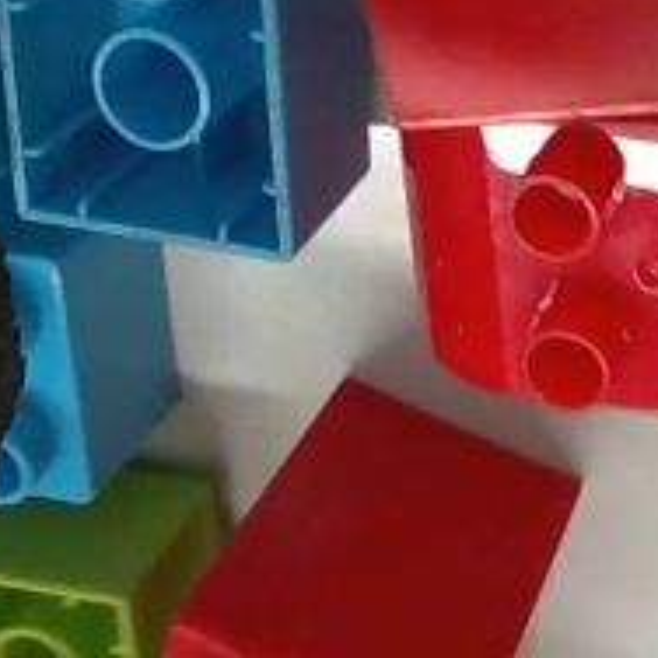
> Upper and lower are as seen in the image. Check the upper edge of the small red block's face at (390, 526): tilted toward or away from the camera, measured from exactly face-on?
Away
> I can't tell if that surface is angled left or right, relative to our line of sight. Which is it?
Right
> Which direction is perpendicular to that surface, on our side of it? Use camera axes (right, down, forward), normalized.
x=0.17, y=-0.73, z=-0.66
